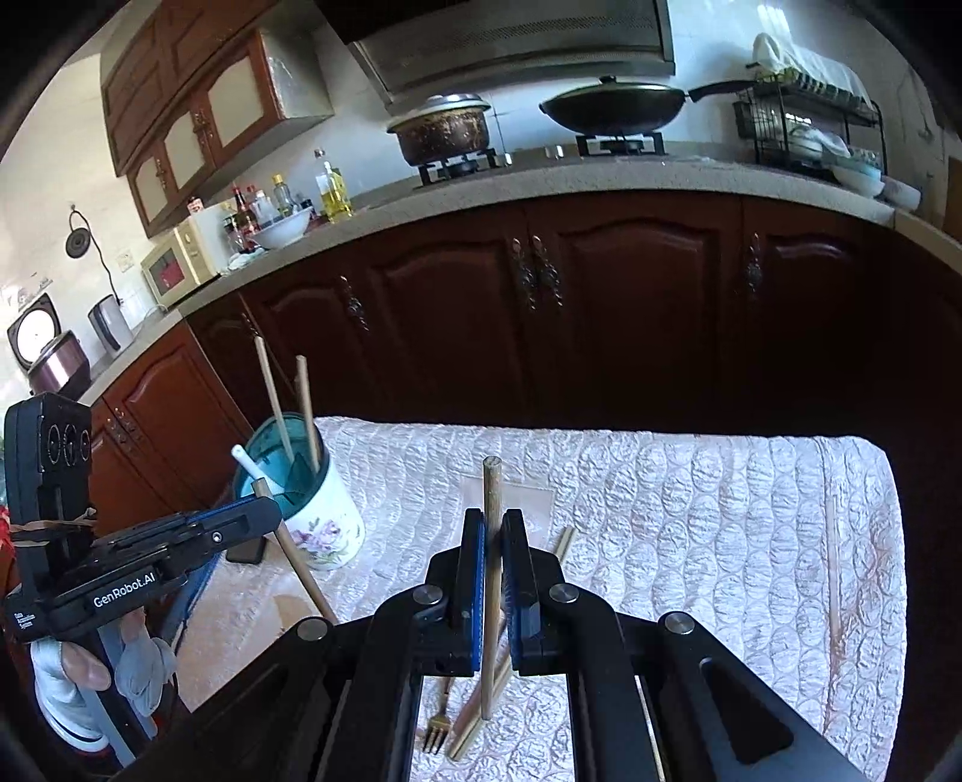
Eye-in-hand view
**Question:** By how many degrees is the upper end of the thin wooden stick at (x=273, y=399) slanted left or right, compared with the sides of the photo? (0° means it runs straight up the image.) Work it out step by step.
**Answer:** Ends: upper (x=258, y=334); lower (x=293, y=463)
Result: Left by 15 degrees.

